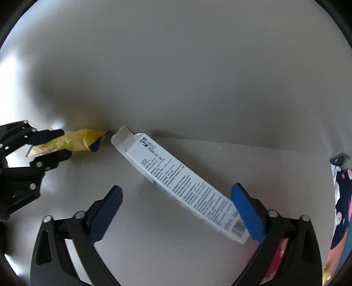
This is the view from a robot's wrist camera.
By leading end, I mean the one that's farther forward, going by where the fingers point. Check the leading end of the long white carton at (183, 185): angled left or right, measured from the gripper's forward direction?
left

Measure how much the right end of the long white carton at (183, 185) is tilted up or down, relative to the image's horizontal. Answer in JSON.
{"direction": "down", "degrees": 39}

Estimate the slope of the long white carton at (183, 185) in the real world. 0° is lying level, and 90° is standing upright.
0 degrees

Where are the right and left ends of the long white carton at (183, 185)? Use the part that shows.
(251, 236) and (119, 128)

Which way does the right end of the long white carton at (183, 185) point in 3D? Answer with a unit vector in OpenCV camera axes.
(0.76, 0.60, -0.25)

